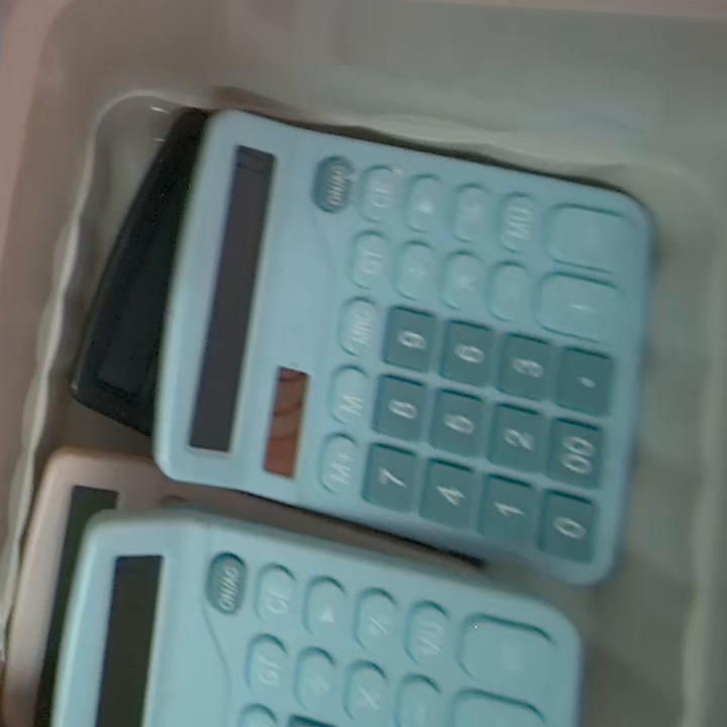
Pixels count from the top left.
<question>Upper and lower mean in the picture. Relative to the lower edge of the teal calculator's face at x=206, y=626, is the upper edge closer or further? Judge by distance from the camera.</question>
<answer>closer</answer>
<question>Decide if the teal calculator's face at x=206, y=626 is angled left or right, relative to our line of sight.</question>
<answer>right</answer>
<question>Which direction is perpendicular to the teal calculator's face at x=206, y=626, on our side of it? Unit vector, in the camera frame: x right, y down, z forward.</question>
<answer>[0.47, 0.14, -0.87]</answer>
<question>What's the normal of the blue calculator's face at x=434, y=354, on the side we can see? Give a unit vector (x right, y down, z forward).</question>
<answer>[0.46, 0.11, -0.88]</answer>
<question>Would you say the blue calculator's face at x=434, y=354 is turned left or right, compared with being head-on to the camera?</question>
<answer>right</answer>
